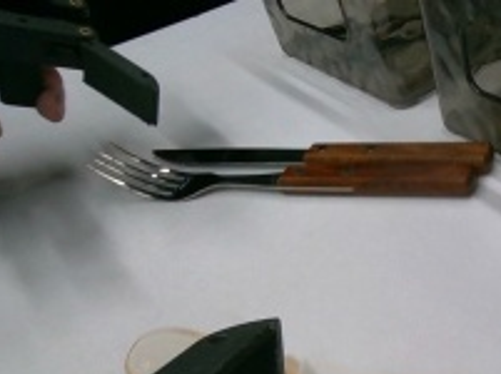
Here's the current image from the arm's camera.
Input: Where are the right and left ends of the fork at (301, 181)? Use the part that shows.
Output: (474, 180) and (92, 183)
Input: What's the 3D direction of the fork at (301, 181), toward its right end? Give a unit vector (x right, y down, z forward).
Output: x=0.77, y=-0.03, z=-0.63
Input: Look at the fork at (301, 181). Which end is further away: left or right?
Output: the left end
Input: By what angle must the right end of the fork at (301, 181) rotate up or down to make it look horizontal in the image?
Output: 0 degrees
